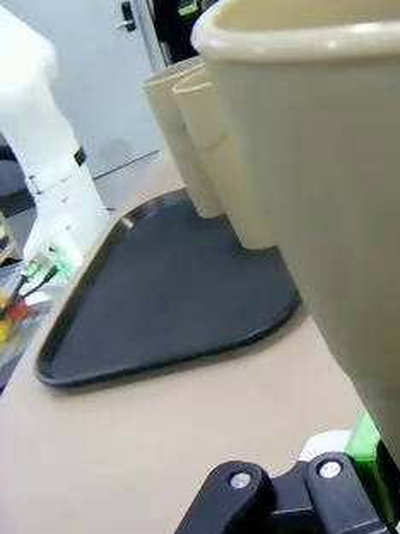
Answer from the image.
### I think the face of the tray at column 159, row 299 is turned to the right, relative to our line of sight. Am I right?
no

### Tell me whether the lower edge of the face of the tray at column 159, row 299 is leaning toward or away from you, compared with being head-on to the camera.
toward

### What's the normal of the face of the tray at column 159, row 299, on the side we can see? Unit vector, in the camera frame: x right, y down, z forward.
x=-0.39, y=-0.82, z=-0.41

